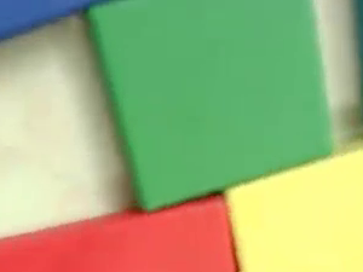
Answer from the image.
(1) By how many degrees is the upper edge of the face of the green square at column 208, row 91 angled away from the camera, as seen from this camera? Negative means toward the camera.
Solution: -1
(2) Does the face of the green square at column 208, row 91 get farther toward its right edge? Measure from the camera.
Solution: yes
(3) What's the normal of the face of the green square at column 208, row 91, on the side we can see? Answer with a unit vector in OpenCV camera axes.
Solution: x=0.20, y=0.09, z=-0.98
